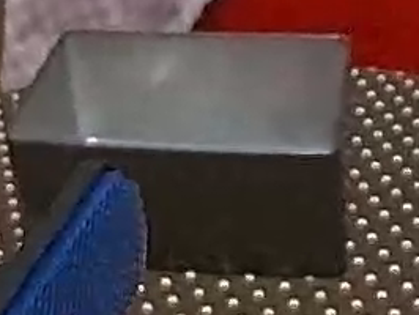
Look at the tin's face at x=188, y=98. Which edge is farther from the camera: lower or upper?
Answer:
Upper
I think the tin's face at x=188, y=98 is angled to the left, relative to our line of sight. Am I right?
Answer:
Yes
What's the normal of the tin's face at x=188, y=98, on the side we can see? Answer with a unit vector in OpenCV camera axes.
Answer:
[-0.08, -0.81, -0.58]
